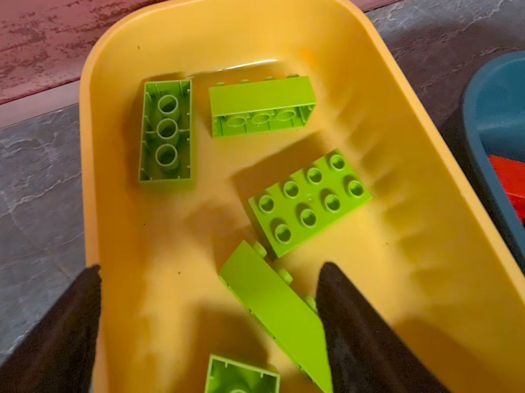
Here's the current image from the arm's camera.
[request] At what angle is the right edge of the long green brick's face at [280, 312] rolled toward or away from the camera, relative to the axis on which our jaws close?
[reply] 3 degrees toward the camera
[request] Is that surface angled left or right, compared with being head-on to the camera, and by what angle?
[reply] 8 degrees right
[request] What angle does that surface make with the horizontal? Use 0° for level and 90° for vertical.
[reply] 4 degrees
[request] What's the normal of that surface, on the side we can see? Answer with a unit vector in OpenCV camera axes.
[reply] (0.11, -0.22, -0.97)
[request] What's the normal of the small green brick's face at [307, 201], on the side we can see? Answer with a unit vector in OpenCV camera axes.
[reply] (0.15, -0.28, -0.95)
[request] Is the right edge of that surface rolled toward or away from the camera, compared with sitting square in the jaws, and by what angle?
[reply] 0 degrees
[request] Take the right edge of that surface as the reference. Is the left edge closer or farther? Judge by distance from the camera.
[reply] closer
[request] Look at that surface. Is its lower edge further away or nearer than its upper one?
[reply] nearer
